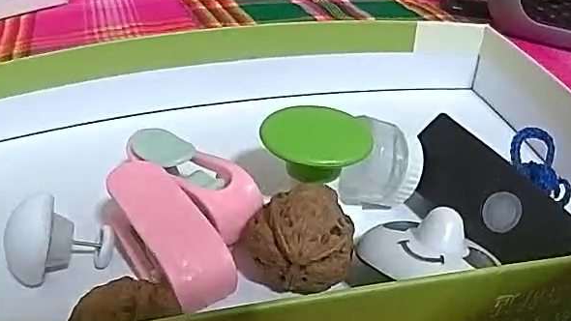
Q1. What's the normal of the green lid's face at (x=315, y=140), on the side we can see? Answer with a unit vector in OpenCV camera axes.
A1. x=0.05, y=-0.79, z=-0.62

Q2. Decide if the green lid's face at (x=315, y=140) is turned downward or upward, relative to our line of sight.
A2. up

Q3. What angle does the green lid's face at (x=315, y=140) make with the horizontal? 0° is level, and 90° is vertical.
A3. 5°

